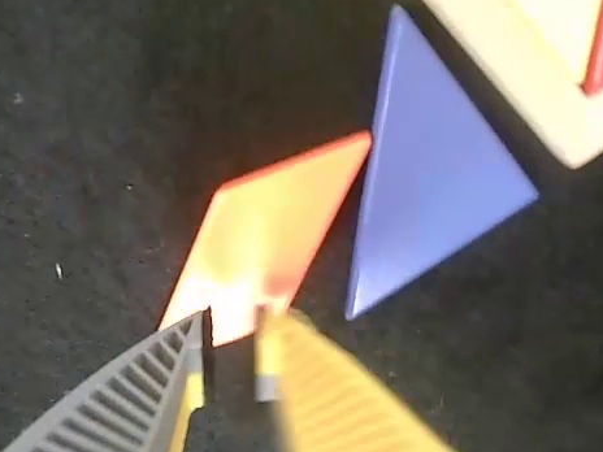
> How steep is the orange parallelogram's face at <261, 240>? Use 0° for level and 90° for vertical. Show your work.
Normal (right, down, forward): (0.00, 0.35, -0.94)
Up: (0.00, 0.33, -0.95)
Result: 1°
